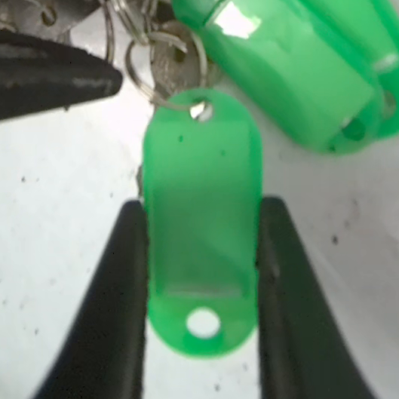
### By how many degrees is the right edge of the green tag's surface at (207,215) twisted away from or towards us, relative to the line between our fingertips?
towards by 3 degrees

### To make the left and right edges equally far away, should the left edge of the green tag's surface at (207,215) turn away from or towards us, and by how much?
turn it towards us by 1 degree

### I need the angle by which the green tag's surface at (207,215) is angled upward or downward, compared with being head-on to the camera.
down by 26 degrees

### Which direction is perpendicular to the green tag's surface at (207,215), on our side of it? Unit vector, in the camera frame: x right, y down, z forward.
(-0.03, 0.42, -0.90)

